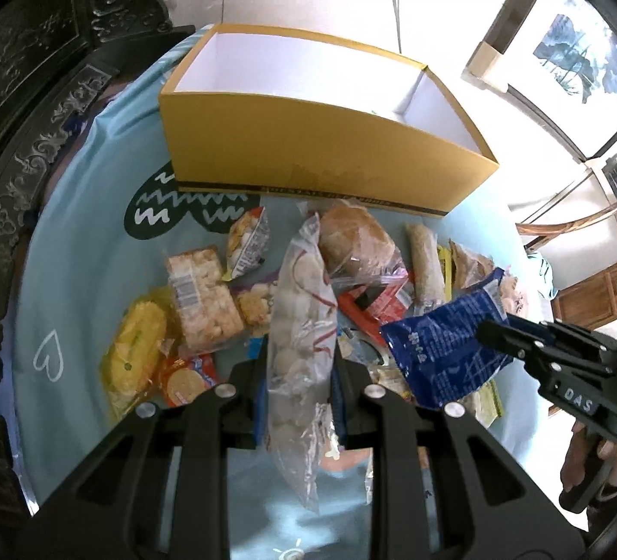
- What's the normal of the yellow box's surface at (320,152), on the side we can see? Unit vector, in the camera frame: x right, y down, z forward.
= [0.03, 0.94, -0.33]
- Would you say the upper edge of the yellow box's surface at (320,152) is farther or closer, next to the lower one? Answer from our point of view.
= Closer
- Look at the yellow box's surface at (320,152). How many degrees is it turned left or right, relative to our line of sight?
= Right by 5°
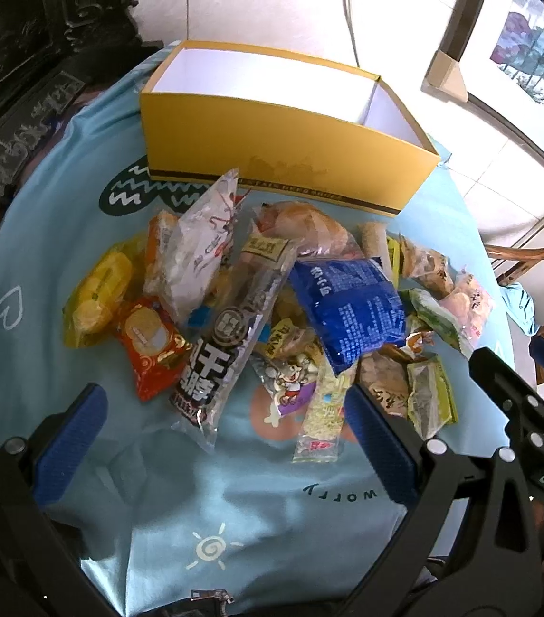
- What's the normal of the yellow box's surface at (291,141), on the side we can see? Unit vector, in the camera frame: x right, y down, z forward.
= [-0.03, 0.93, -0.38]
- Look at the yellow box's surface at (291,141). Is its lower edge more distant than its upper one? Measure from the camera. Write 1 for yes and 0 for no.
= 1
